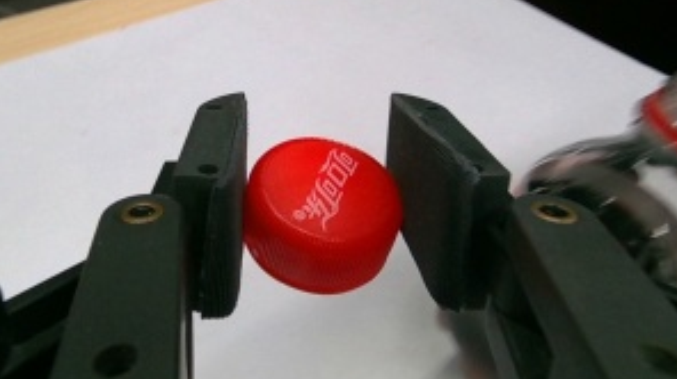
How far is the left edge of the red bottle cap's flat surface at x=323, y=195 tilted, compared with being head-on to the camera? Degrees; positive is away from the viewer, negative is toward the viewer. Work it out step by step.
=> Normal (right, down, forward): (0.23, -0.63, -0.74)
Result: -16
